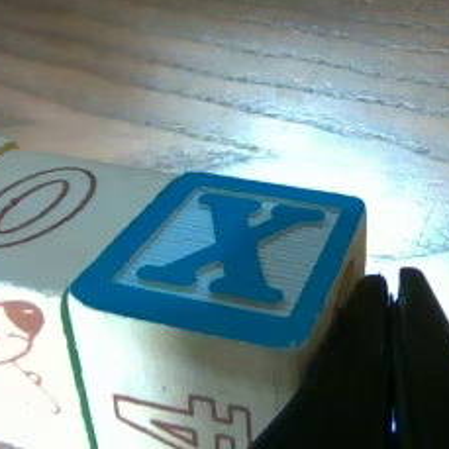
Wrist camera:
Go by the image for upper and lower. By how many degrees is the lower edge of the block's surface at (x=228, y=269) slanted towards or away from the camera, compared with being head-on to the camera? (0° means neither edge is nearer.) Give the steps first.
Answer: Normal (right, down, forward): x=-0.12, y=-0.78, z=-0.62
Result: towards by 48 degrees
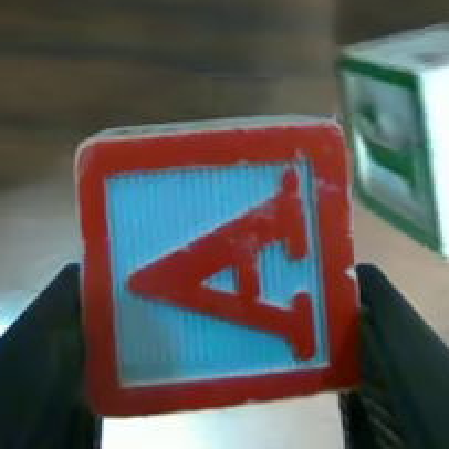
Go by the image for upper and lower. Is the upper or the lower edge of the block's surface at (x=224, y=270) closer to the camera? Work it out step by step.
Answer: Normal (right, down, forward): x=0.07, y=0.10, z=-0.99
Result: upper
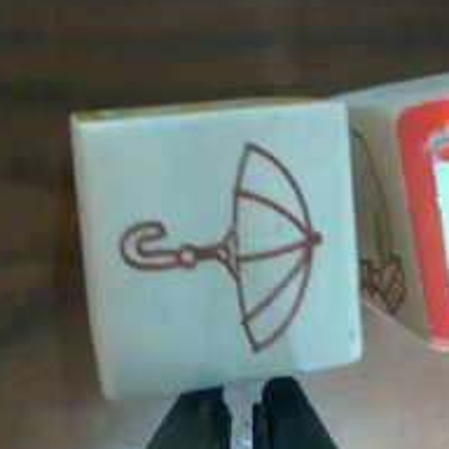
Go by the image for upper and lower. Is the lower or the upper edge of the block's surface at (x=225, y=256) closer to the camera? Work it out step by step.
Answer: Normal (right, down, forward): x=0.17, y=0.15, z=-0.97
Result: upper
